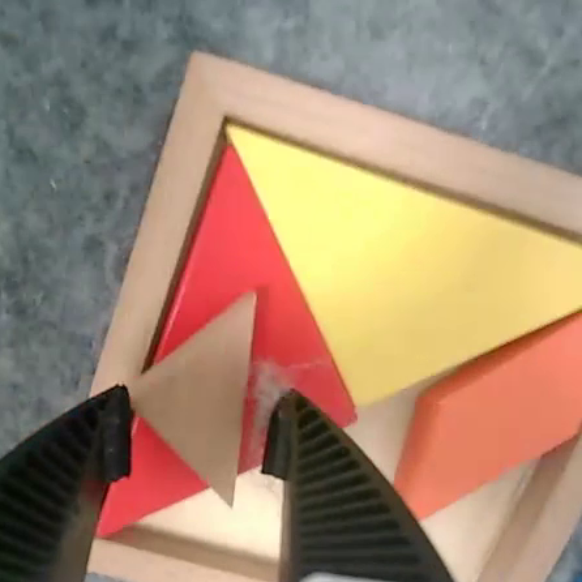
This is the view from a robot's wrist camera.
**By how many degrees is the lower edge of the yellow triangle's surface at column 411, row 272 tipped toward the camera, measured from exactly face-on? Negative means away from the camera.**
-12

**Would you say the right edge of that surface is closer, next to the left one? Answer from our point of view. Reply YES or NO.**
NO

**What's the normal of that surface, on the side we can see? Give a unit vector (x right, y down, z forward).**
x=0.18, y=0.22, z=-0.96

